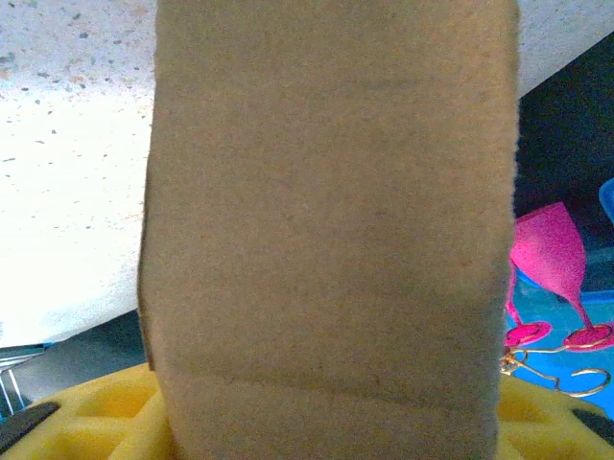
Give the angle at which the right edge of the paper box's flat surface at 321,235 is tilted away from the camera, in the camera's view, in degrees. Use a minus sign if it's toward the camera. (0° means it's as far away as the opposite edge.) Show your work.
Normal (right, down, forward): (-0.21, -0.01, -0.98)
Result: -10

